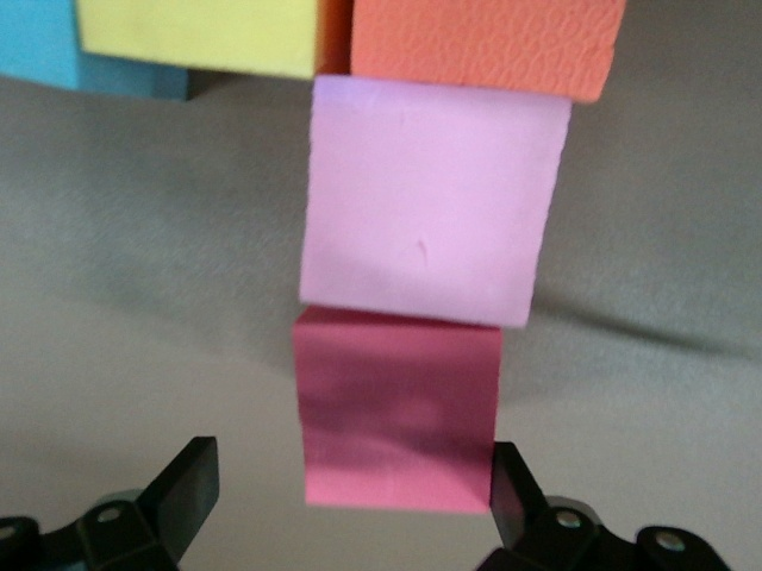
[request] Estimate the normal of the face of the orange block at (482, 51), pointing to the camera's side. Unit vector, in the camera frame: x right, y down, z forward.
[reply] x=-0.08, y=0.31, z=-0.95
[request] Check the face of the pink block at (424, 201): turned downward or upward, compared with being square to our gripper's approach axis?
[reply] Down
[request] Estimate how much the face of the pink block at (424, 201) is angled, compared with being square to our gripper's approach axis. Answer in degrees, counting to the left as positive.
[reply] 5
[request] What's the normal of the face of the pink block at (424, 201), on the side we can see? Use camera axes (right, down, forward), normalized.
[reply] x=-0.09, y=0.27, z=-0.96
